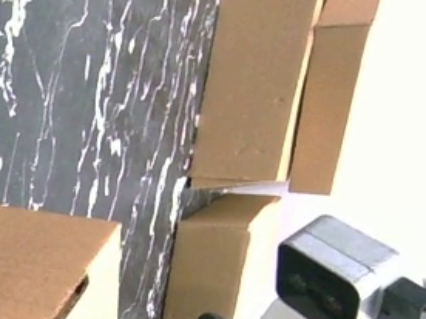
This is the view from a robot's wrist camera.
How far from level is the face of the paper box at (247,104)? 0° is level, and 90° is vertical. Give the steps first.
Normal (right, down, forward): [-0.19, -0.03, -0.98]
Up: [0.98, 0.11, -0.17]
Result: 89 degrees.
